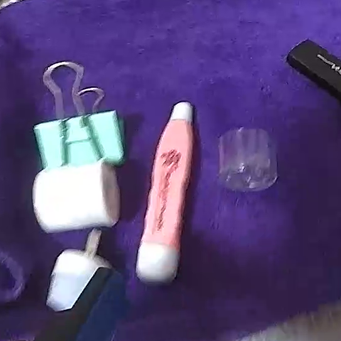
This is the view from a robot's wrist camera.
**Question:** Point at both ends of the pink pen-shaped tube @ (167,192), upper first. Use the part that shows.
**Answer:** (184,102) and (153,283)

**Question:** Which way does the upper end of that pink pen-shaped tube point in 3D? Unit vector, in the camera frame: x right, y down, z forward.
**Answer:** (0.16, -0.88, 0.45)

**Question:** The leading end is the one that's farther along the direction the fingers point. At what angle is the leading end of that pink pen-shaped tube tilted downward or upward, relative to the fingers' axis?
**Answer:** Up by 47 deg.

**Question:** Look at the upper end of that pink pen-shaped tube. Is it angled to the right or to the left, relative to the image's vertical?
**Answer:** Right.

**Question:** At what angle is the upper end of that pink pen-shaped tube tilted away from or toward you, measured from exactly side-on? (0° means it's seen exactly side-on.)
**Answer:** Away by 25 deg.

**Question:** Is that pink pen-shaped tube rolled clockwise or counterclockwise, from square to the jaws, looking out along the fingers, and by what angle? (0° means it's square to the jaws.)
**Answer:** CW by 6 deg.

